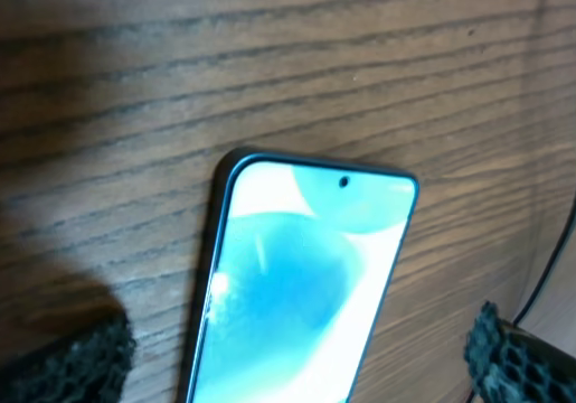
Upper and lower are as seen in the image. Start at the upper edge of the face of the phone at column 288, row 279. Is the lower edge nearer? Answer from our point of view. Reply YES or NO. NO
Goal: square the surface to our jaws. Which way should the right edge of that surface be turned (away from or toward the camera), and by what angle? Turn it 32 deg toward the camera.
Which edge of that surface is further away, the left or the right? The right edge.
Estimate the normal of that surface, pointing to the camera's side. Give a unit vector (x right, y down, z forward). [0.49, 0.36, -0.80]
